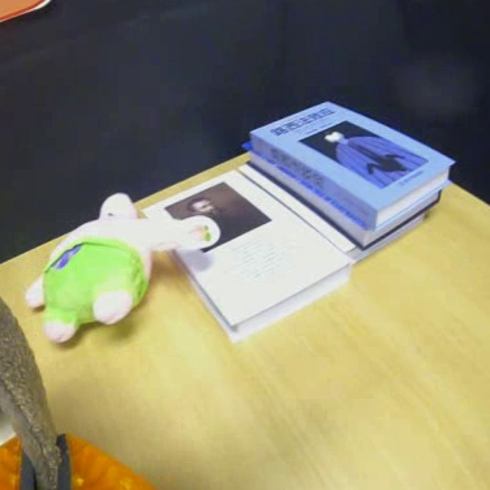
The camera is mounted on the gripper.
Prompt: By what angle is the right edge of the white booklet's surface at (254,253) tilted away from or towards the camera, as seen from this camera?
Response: Towards by 5°

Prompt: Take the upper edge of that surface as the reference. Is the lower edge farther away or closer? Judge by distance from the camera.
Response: Closer

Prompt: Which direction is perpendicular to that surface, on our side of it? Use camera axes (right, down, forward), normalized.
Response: (-0.08, -0.72, -0.69)

